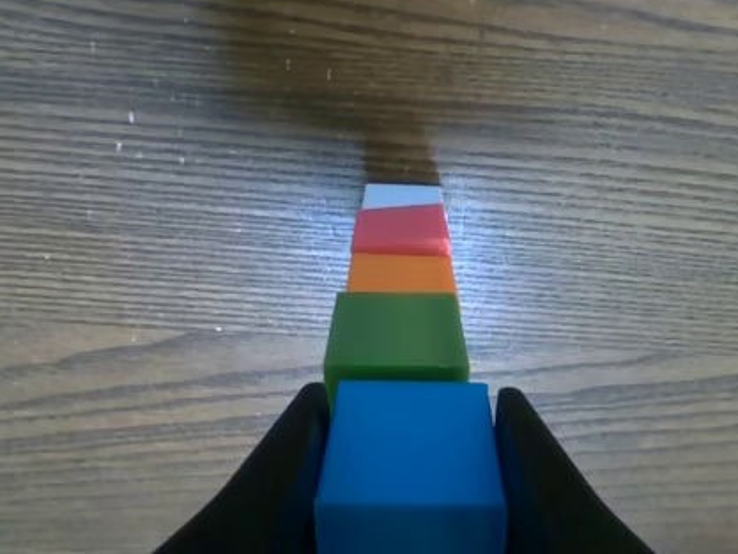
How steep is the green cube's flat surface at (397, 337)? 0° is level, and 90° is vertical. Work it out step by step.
Normal (right, down, forward): (-0.01, -0.85, -0.53)
Up: (-0.04, 0.43, -0.90)
Result: 84°.
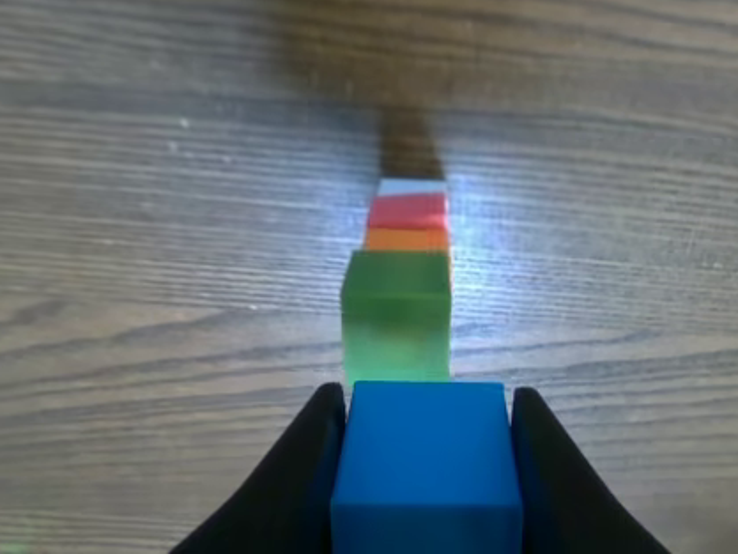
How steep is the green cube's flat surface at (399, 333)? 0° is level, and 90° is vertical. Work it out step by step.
Normal (right, down, forward): (-0.10, 0.34, -0.94)
Up: (-0.08, 0.39, -0.92)
Result: 4°.
